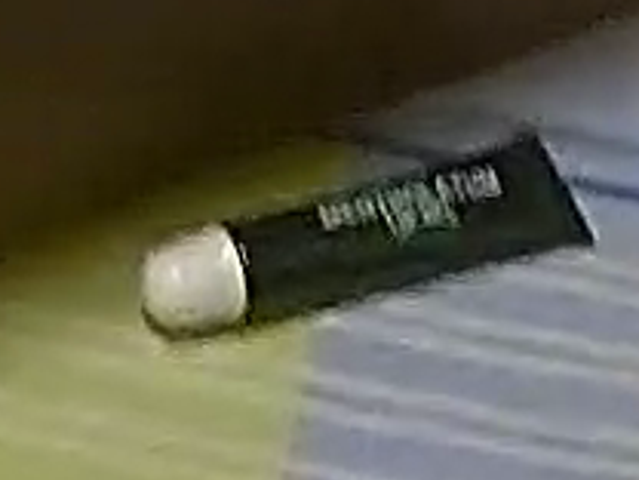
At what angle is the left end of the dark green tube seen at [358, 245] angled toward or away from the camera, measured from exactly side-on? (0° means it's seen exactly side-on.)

toward by 27°

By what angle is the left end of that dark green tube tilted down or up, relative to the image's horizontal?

down by 16°

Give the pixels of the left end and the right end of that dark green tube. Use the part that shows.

[139, 307] and [577, 182]

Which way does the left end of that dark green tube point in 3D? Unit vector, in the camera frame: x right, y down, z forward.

(-0.86, 0.24, -0.44)

